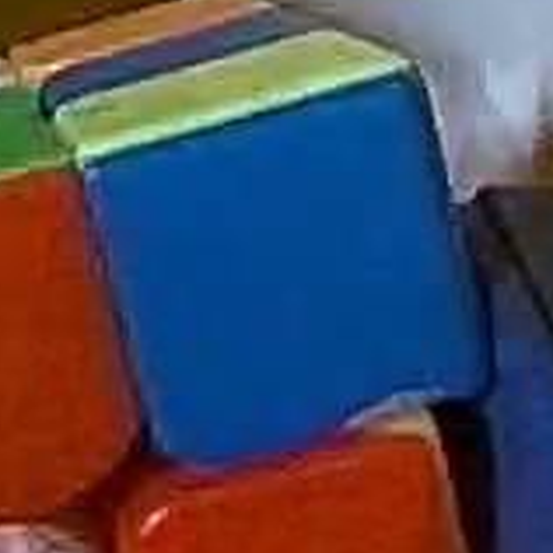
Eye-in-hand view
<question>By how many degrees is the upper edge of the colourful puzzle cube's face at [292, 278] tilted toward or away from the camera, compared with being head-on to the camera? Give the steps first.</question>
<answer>Normal (right, down, forward): (0.11, 0.08, -0.99)
Result: Toward by 5°</answer>
